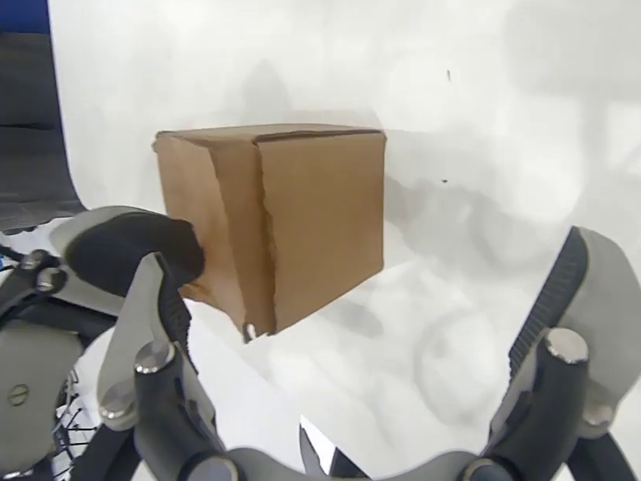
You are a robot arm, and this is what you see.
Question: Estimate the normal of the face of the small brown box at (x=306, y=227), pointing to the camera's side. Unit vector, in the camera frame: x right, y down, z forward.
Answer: (0.70, 0.20, -0.68)

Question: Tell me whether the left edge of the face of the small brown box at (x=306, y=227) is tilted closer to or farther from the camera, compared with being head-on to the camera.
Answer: closer

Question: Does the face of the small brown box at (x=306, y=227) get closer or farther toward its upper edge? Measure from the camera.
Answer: closer

